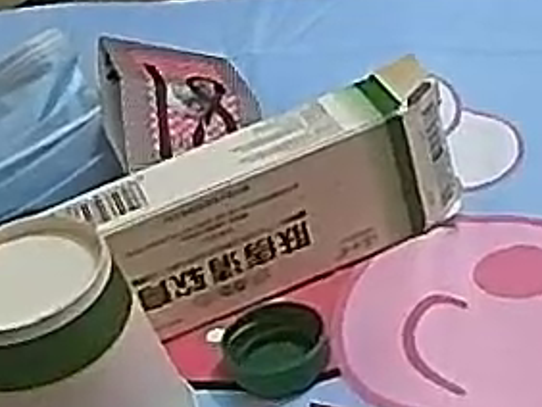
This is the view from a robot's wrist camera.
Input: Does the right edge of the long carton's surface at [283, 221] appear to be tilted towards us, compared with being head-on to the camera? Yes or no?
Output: No.
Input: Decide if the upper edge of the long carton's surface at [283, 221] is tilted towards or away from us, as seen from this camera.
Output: Towards us.
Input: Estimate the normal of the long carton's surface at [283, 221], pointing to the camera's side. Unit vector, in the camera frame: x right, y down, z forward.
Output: [0.32, 0.41, -0.85]
